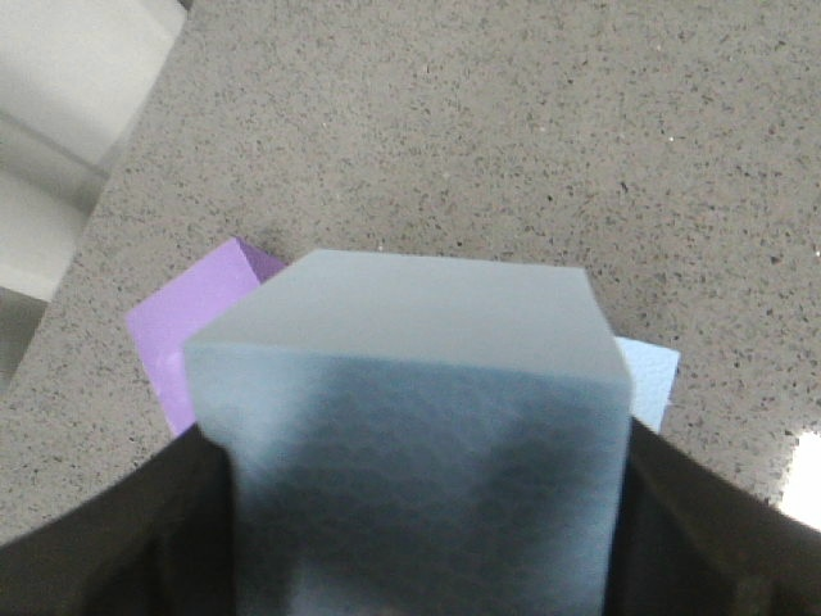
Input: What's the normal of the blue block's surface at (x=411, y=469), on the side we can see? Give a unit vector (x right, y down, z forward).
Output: x=-0.11, y=0.33, z=-0.94
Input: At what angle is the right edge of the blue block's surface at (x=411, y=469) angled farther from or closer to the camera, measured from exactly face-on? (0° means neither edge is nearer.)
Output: Closer by 8 degrees
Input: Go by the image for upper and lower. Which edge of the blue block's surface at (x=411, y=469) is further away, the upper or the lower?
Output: Lower
